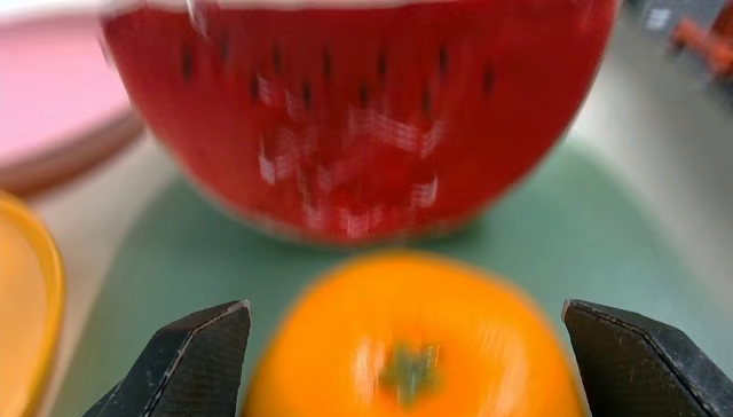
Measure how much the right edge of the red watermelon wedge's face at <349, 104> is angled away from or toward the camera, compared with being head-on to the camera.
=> toward the camera by 7°
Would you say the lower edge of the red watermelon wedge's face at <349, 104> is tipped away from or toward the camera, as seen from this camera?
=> away from the camera
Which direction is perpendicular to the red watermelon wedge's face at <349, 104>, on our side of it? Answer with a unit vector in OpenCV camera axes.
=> x=-0.09, y=0.39, z=-0.91
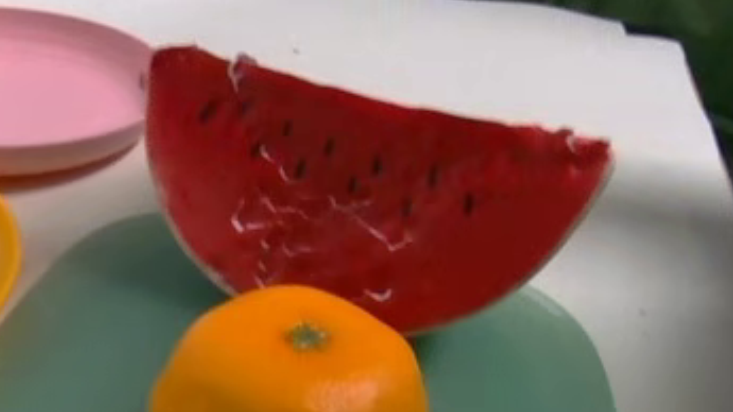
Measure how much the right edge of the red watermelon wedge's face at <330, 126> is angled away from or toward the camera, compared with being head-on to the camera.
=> toward the camera by 10°
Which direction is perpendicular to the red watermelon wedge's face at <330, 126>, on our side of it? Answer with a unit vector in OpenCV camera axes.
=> x=-0.13, y=0.00, z=-0.99
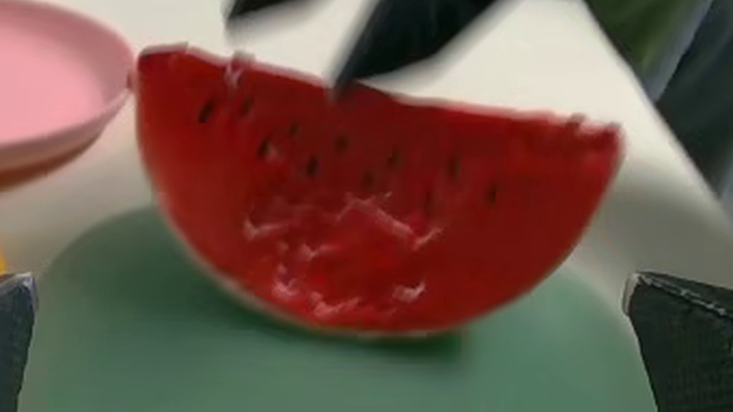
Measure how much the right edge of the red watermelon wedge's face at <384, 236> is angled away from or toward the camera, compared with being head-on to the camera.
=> toward the camera by 2°
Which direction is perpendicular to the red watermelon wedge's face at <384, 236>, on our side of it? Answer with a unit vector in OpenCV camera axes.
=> x=-0.05, y=0.17, z=-0.98
